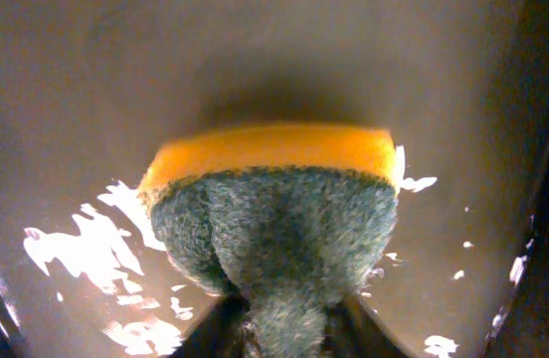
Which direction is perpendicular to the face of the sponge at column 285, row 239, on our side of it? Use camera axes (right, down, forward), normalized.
x=-0.05, y=0.41, z=-0.91
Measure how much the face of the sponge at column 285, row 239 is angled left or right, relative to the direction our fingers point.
0°.
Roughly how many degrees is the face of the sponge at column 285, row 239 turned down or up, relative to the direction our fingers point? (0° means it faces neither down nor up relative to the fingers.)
2° up.
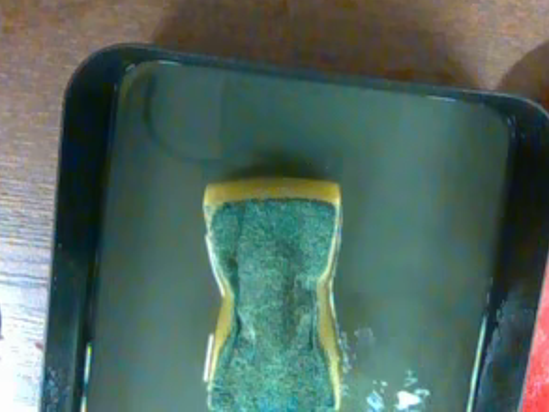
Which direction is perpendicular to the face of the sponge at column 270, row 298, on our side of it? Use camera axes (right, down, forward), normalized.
x=-0.01, y=0.30, z=-0.95
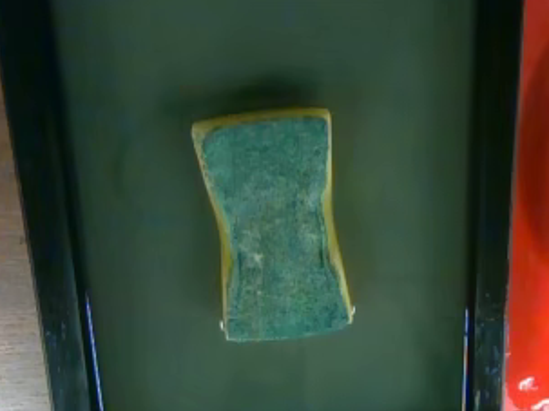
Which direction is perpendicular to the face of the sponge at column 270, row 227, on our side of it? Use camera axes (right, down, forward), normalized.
x=-0.01, y=0.17, z=-0.99
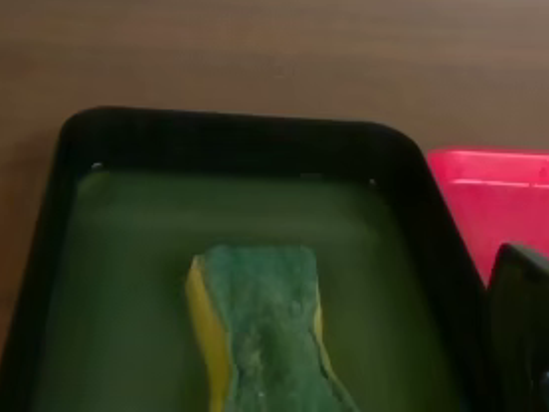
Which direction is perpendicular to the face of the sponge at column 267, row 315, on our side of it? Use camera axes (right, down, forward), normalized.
x=0.16, y=-0.66, z=-0.73
